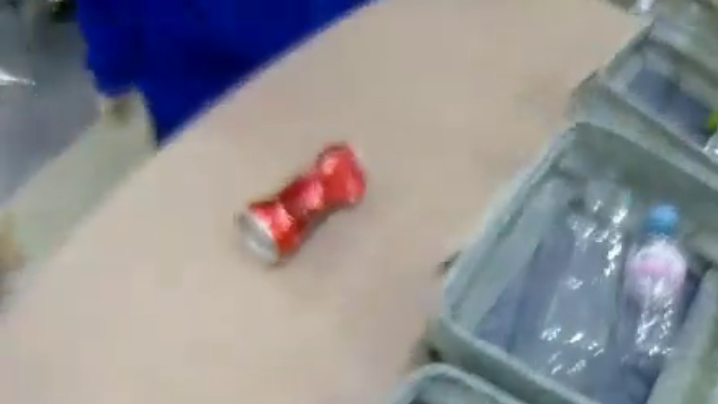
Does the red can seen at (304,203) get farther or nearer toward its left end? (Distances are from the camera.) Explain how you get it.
Ends: left (249,247); right (360,162)
Axis, right to left (right, down, forward): (-0.62, 0.49, -0.61)
Result: nearer
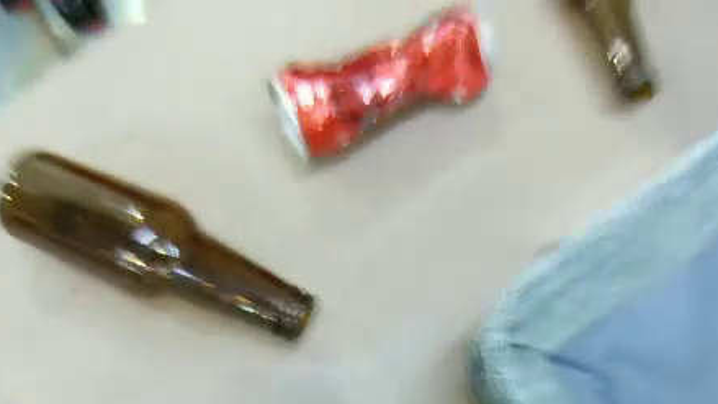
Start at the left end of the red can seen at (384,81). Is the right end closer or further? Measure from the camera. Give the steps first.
Ends: right (489,43); left (281,125)
Axis, left to right (right, down, forward): (0.86, -0.43, 0.27)
Result: further
